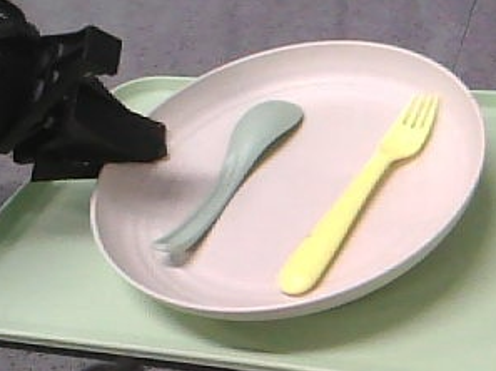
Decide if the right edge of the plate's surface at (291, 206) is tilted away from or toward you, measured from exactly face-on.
Toward me
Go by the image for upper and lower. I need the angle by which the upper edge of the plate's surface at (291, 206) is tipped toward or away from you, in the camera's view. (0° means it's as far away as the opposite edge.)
Away from me by 50 degrees
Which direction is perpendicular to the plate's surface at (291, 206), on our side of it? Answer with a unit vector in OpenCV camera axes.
(-0.16, -0.78, -0.61)
